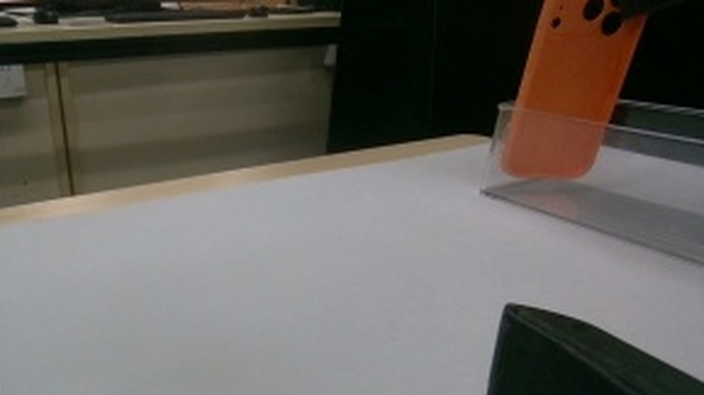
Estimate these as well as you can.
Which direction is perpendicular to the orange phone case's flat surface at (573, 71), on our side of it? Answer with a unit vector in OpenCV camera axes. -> x=0.05, y=0.19, z=-0.98
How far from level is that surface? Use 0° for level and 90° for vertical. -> 80°.
